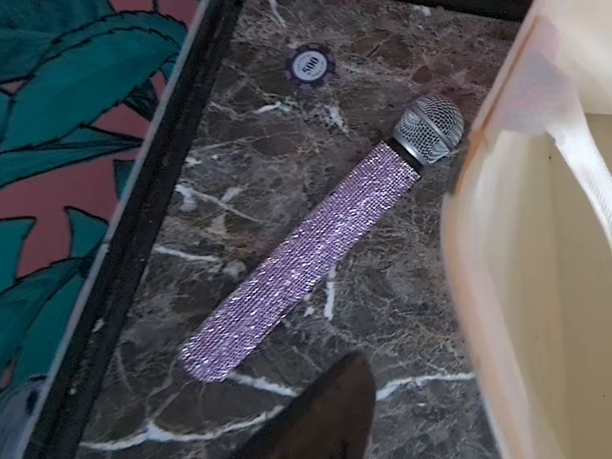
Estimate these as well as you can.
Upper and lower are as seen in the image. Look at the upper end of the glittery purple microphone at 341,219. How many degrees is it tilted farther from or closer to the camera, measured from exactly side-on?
8 degrees closer.
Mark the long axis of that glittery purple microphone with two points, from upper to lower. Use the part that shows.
453,104 and 190,373
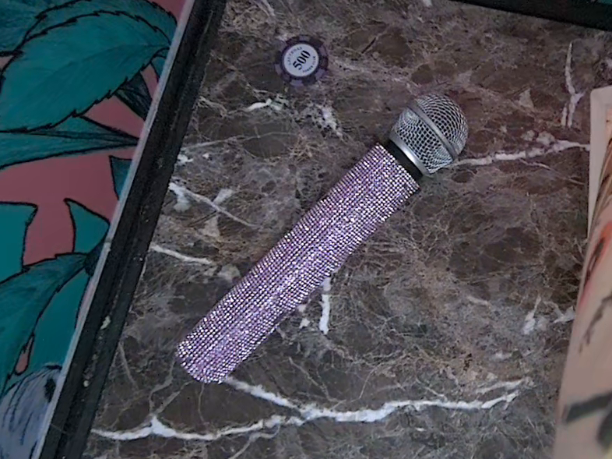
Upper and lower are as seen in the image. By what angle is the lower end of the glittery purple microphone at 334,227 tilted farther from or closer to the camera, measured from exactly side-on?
7 degrees farther.
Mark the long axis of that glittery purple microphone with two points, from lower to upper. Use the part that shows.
191,375 and 454,102
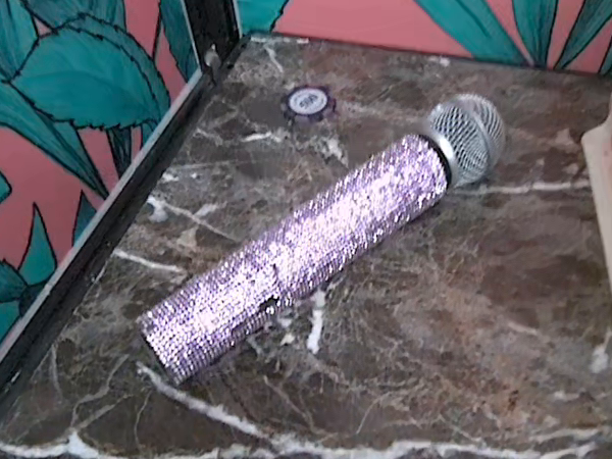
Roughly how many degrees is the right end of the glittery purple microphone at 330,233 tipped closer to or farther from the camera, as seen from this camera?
23 degrees farther.
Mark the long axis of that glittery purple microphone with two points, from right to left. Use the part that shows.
496,111 and 158,358
